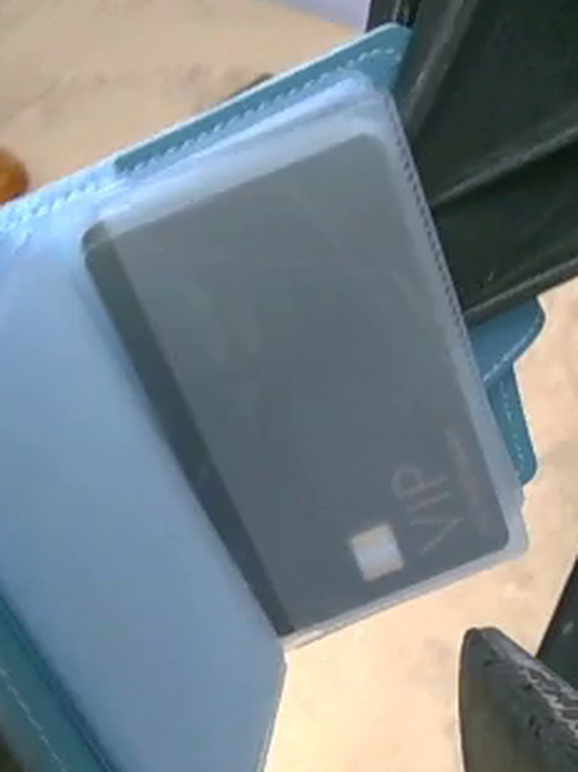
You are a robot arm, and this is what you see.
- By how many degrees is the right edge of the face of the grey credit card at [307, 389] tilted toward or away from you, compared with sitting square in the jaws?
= 6° away from me.
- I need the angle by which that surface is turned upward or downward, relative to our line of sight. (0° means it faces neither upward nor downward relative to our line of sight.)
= 17° downward.
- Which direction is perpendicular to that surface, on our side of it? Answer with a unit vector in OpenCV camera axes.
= [0.09, 0.28, -0.95]
